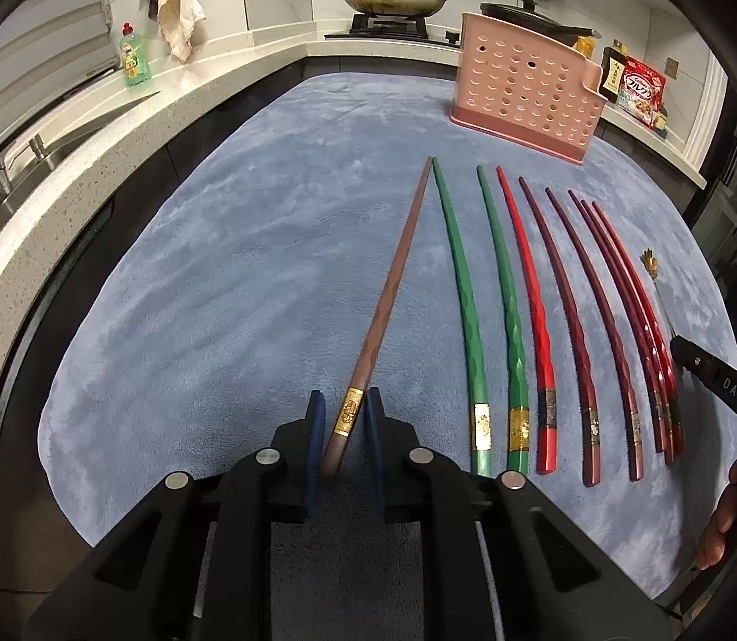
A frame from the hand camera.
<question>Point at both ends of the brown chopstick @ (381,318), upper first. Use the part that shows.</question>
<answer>(429,157) and (325,477)</answer>
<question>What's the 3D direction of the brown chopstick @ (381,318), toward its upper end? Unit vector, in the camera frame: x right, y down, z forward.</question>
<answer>(0.29, -0.81, 0.51)</answer>
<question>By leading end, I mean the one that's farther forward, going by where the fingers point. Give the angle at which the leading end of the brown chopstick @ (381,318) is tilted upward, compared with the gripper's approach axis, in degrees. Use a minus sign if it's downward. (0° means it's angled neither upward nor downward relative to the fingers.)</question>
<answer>44</answer>
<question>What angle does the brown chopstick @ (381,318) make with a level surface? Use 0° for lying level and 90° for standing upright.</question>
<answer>0°</answer>
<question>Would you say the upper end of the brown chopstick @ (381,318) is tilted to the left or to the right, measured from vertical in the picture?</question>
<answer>Right</answer>
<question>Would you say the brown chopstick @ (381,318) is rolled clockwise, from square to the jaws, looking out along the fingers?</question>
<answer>Yes</answer>
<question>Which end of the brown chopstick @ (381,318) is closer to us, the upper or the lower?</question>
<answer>Lower</answer>
